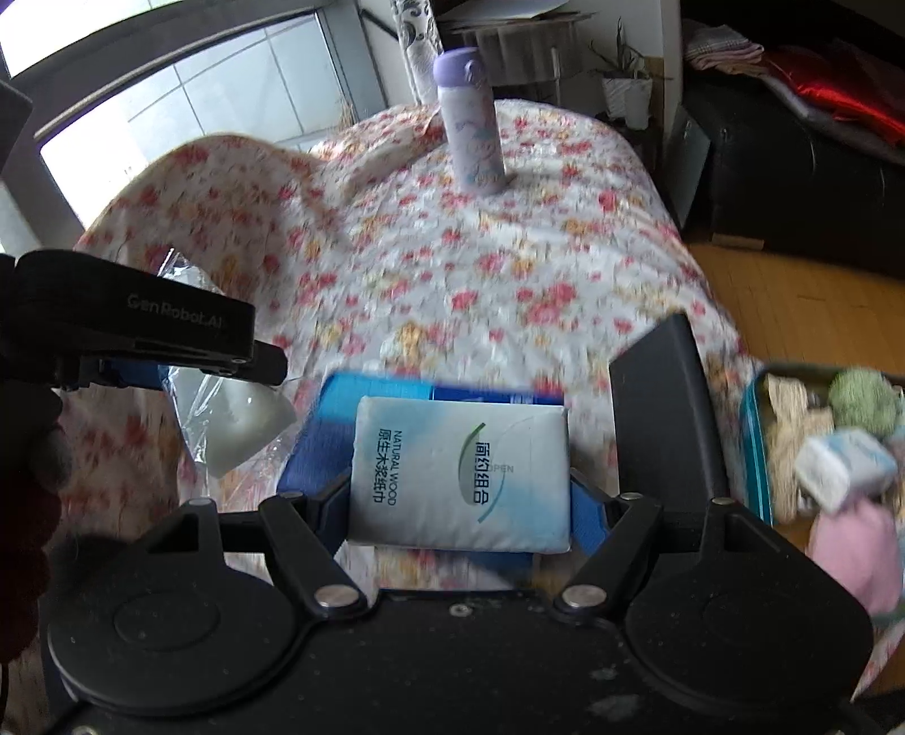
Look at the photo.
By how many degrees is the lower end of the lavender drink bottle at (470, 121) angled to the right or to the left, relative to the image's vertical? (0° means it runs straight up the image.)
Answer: 13° to the right
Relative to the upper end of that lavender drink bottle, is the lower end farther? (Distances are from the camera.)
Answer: yes
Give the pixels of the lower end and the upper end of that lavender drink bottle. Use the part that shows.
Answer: (486, 195) and (453, 49)
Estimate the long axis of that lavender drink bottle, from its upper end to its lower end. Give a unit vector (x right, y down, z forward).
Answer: (0.23, 0.62, 0.75)
